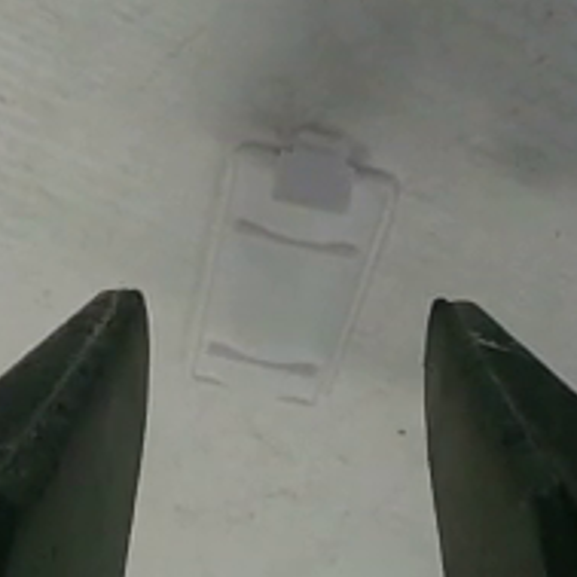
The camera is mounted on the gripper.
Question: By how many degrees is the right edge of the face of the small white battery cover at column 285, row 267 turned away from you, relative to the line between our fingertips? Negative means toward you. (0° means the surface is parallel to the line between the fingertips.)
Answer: -8

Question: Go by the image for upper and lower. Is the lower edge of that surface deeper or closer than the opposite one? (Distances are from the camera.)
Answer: Deeper.

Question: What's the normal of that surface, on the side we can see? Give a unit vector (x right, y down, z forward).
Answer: [-0.14, 0.75, -0.65]

